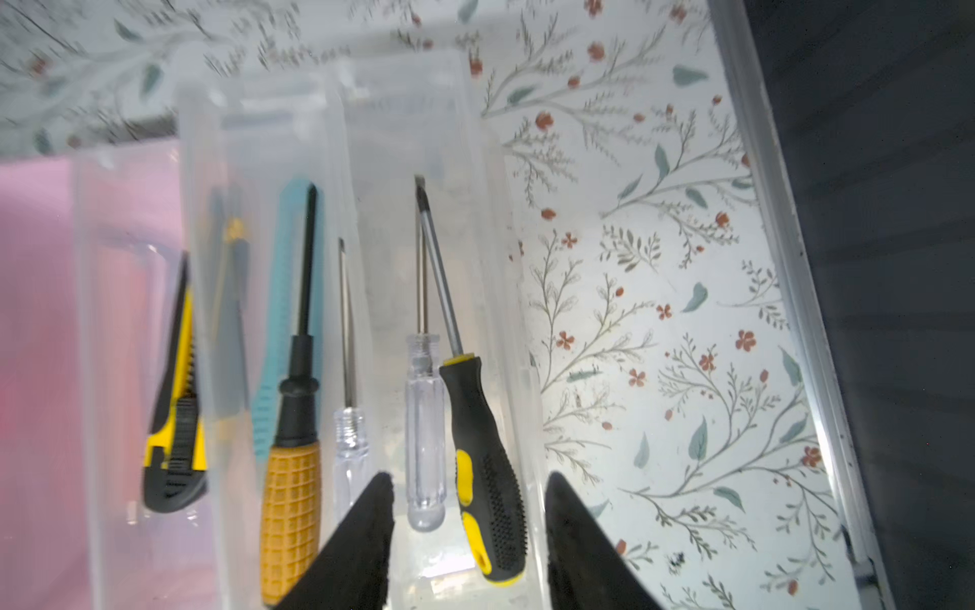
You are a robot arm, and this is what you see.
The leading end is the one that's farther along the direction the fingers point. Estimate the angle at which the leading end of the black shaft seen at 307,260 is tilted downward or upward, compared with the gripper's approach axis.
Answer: 54 degrees up
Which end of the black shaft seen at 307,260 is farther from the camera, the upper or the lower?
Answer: Upper
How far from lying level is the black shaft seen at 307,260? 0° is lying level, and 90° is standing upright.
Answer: 4 degrees
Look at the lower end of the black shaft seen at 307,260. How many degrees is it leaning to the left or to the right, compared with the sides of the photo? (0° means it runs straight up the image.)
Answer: 4 degrees left
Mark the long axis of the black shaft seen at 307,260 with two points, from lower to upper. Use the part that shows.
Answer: 302,334 and 313,185
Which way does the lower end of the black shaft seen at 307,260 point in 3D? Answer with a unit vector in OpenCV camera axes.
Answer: x=0.01, y=0.99, z=-0.14
